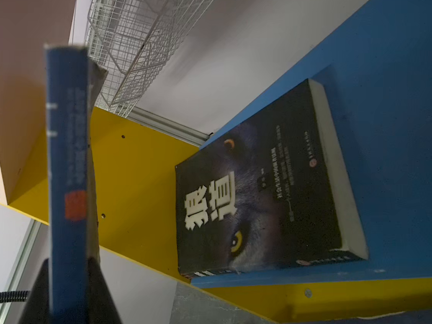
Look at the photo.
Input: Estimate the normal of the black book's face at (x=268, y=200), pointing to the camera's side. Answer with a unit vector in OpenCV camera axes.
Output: (-0.83, -0.31, -0.47)
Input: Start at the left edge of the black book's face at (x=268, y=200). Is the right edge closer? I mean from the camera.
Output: yes
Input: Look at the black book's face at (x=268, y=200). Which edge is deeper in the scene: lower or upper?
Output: upper
